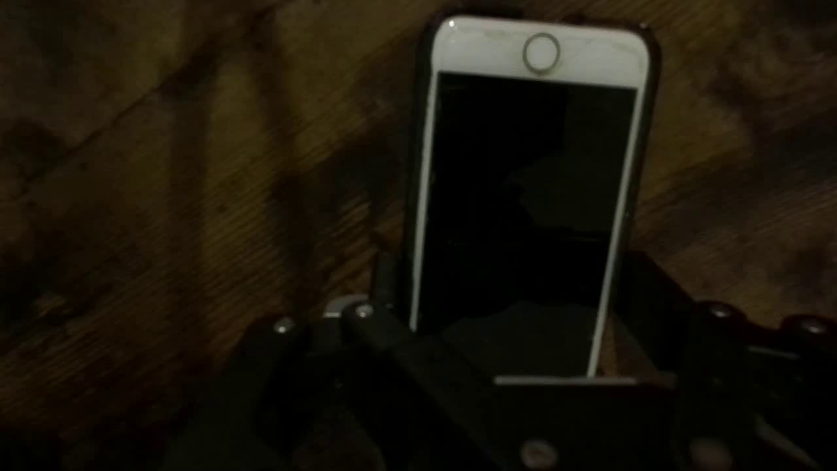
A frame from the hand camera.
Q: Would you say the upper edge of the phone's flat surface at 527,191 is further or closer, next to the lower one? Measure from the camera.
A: closer
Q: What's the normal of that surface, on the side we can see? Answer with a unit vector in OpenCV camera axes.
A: [-0.02, 0.25, -0.97]
